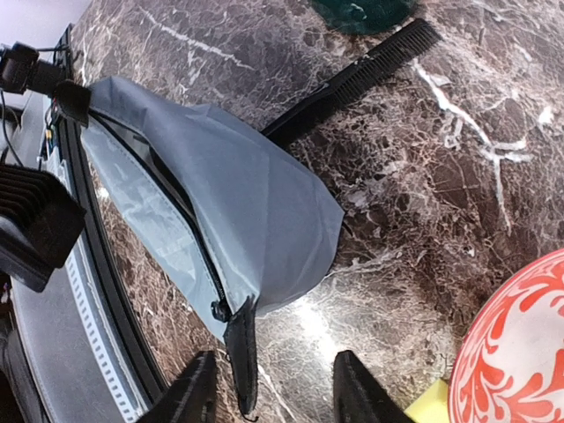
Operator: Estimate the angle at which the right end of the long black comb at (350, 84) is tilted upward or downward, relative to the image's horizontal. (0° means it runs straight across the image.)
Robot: Upward by 35 degrees.
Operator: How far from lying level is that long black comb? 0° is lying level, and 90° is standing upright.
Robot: 1 degree.
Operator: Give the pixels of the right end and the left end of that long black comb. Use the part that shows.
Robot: (434, 27) and (269, 143)
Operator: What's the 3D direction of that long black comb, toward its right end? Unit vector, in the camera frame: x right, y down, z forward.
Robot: [0.78, -0.52, -0.36]
